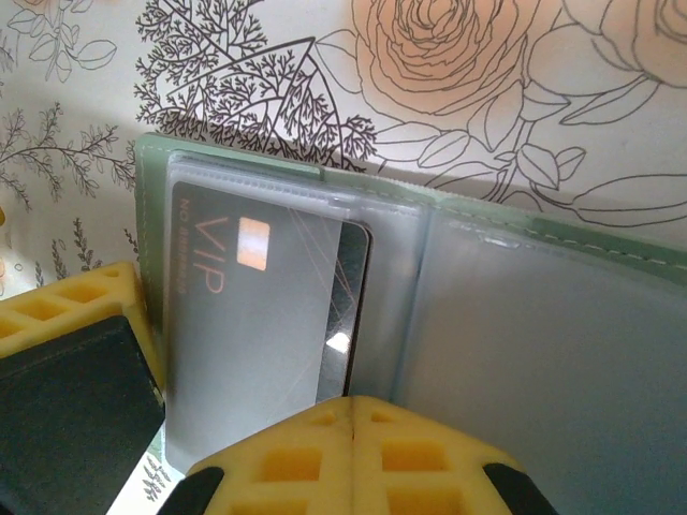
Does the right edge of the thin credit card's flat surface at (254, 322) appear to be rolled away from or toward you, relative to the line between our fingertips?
Toward.

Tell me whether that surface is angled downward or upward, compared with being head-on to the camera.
Down.

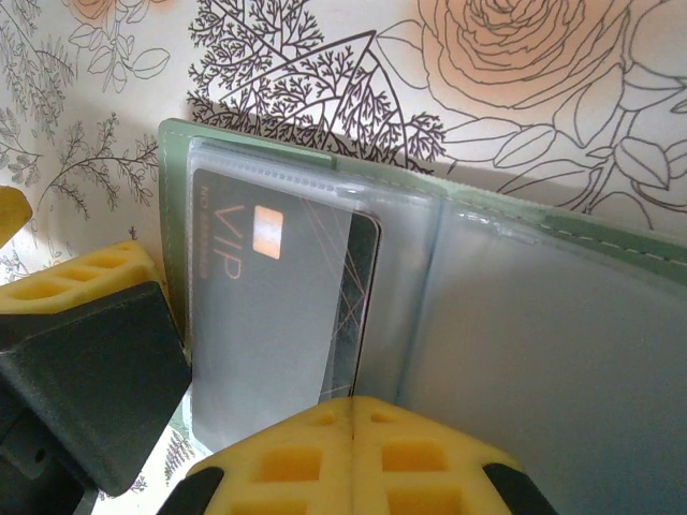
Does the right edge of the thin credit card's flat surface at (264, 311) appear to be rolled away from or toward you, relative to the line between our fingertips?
Toward.

